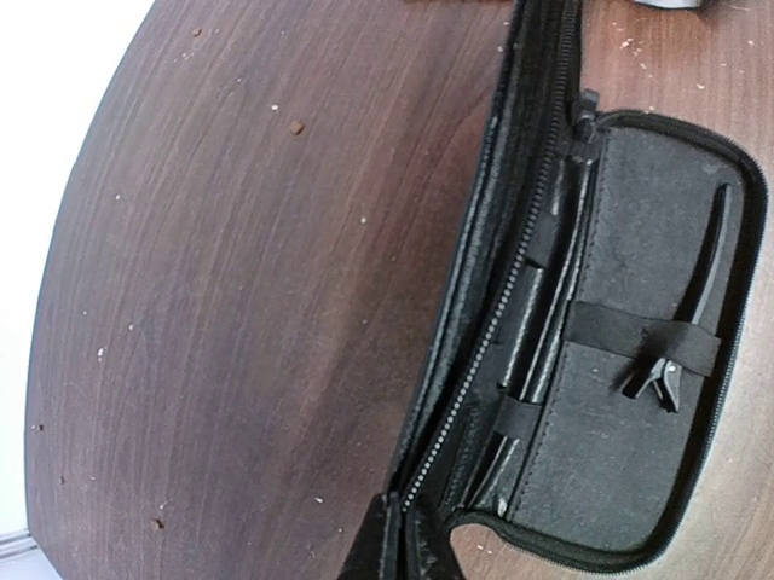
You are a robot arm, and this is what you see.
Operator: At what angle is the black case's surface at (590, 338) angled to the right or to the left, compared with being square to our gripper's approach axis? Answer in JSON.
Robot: {"direction": "left", "degrees": 19}
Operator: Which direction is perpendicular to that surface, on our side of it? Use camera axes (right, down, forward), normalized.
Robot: (-0.32, -0.08, -0.94)
